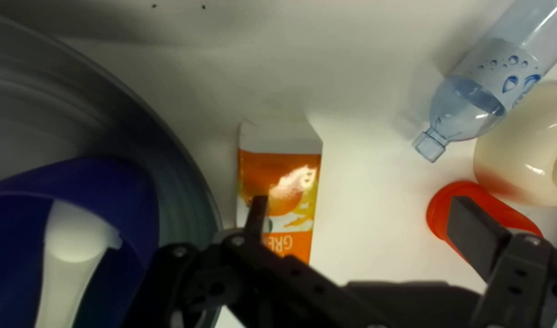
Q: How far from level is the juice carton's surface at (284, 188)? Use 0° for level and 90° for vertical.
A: 3°
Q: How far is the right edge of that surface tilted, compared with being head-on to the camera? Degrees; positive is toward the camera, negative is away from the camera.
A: -8
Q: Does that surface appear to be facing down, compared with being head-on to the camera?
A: yes
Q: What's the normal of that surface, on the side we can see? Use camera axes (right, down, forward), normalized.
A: x=0.11, y=0.31, z=-0.94
